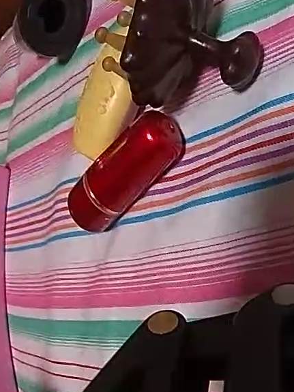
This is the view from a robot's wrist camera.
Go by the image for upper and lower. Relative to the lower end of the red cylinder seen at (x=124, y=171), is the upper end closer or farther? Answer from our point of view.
closer
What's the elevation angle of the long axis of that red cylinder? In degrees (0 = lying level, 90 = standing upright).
4°
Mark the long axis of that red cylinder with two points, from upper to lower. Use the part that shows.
(x=174, y=118) and (x=78, y=226)
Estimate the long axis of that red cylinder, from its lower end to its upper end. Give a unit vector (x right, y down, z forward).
x=0.62, y=-0.61, z=-0.48
